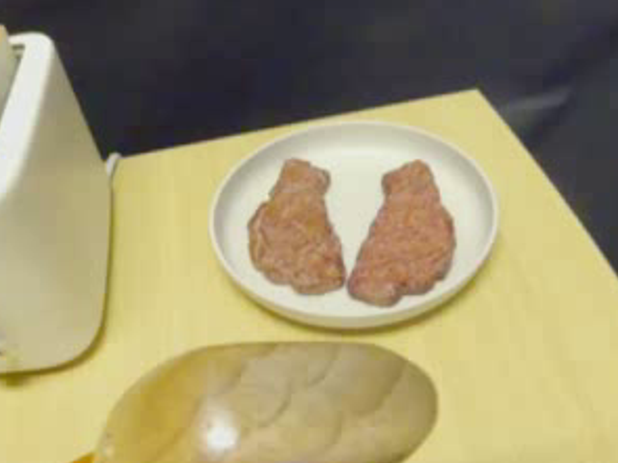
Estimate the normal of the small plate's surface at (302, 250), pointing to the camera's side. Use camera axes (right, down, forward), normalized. x=-0.19, y=-0.65, z=-0.73
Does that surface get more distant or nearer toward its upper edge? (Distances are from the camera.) More distant.
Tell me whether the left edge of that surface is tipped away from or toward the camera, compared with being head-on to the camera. Away.
